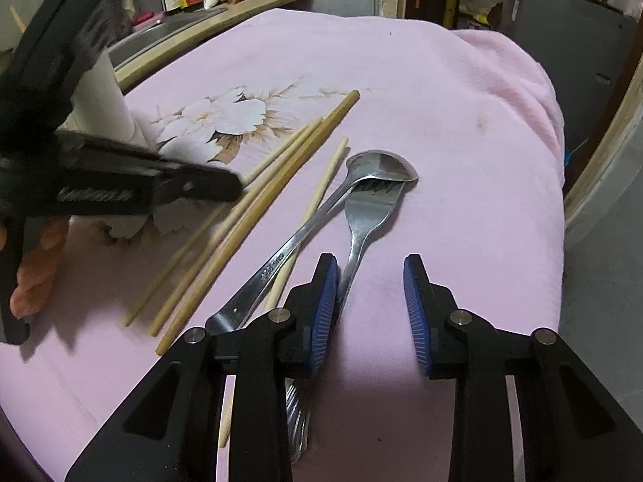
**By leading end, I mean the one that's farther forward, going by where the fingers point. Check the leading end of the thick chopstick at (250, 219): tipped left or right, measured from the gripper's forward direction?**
Right

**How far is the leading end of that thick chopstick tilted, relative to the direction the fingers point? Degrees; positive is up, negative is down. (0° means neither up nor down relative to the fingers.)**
35

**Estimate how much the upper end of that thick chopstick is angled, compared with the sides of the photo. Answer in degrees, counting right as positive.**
37

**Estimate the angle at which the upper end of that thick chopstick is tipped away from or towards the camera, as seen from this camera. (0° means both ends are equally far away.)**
Away by 26 deg

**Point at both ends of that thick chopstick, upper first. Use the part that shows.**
(358, 92) and (159, 354)

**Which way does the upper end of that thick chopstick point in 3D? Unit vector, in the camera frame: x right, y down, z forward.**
x=0.48, y=-0.79, z=0.39

